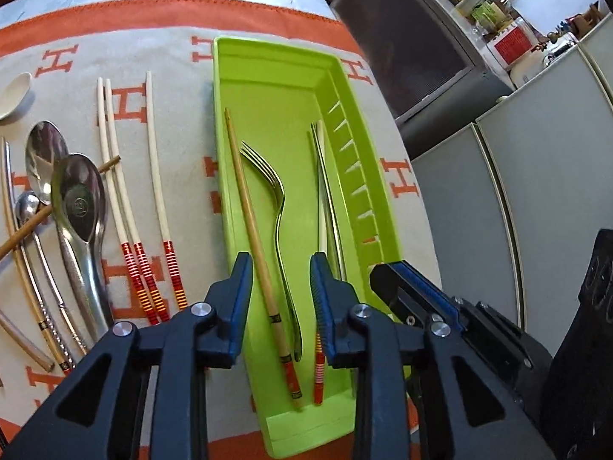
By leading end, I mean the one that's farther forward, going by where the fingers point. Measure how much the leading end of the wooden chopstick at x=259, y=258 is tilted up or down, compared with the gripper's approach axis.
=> 58° up
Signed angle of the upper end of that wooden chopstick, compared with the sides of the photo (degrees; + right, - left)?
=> -14
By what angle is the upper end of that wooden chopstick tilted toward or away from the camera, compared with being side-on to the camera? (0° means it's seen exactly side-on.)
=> 4° away
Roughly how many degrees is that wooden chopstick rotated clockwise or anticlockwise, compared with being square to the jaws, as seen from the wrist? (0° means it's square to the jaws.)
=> 17° anticlockwise
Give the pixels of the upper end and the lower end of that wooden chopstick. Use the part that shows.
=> x=226, y=108 and x=299, y=404
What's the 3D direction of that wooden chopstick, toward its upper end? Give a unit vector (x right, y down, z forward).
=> x=-0.27, y=-0.96, z=0.11
